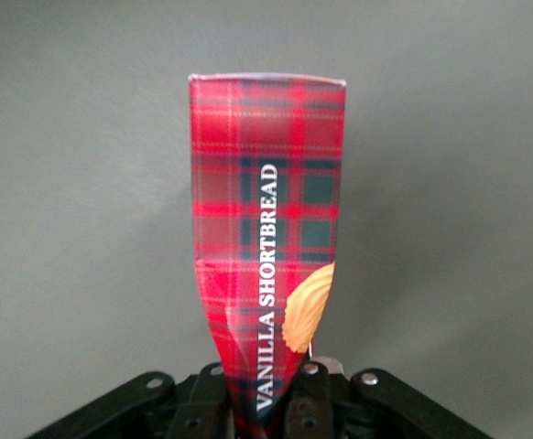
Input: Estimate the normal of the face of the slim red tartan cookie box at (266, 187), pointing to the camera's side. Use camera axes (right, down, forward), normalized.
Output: (-0.02, 0.21, -0.98)
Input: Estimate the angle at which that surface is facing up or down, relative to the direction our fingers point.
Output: down by 3°
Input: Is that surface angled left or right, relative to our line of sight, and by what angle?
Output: left by 1°
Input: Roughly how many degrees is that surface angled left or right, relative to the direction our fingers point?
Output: right by 3°
